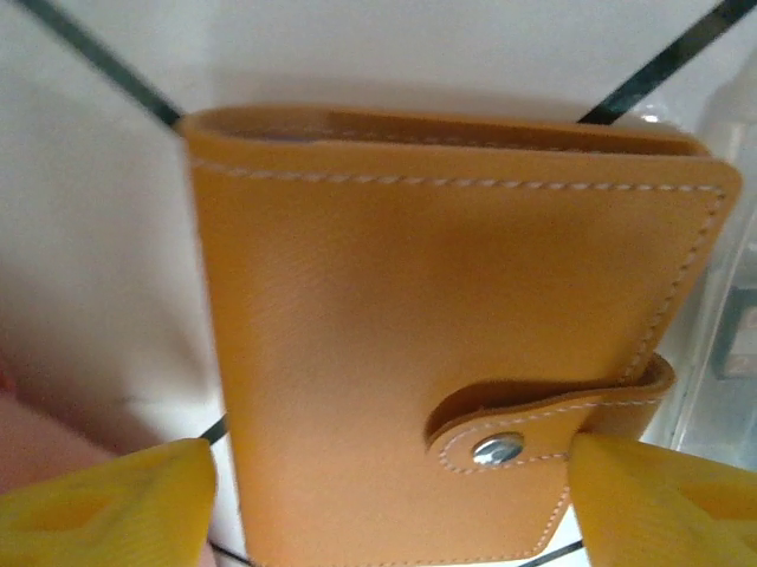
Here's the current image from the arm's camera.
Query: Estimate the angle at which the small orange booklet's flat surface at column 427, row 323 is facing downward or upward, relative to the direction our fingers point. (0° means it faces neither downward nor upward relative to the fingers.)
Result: 7 deg downward
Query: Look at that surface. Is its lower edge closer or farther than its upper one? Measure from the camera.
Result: farther
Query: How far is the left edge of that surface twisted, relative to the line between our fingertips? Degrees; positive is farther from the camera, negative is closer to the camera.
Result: -2
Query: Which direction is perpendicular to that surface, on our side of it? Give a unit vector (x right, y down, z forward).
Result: (0.04, 0.54, -0.84)
